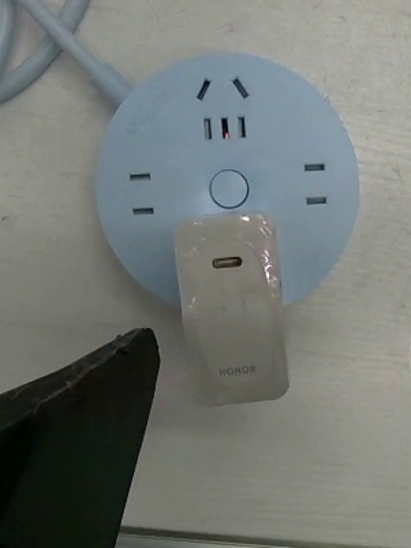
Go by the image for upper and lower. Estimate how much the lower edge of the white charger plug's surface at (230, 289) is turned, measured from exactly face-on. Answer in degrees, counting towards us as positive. -7
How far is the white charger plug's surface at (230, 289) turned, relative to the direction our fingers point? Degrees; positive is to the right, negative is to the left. 7
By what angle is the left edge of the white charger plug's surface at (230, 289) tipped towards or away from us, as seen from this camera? 3 degrees away
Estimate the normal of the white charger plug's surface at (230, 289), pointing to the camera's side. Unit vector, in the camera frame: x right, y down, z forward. x=-0.09, y=0.10, z=-0.99
